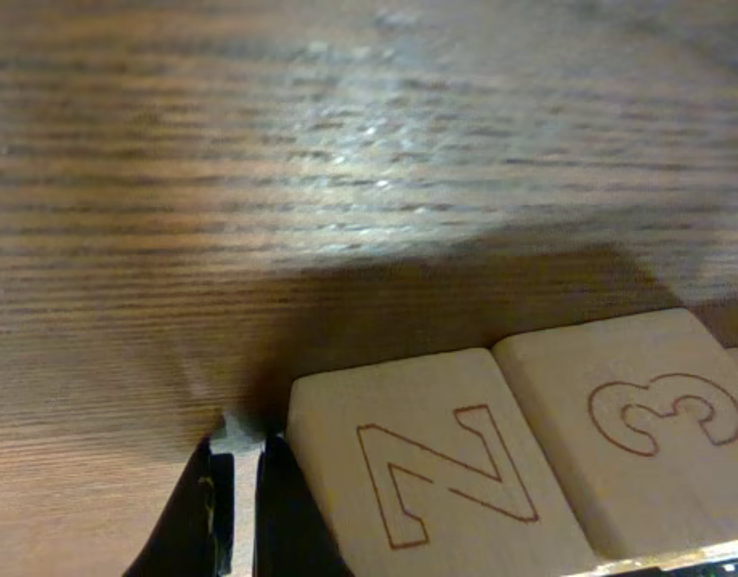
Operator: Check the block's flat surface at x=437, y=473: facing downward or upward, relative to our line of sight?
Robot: Up.
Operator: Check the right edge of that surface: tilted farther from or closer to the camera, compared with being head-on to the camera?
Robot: Farther.
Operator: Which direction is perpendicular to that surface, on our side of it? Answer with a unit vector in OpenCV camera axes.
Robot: x=0.22, y=-0.66, z=-0.71
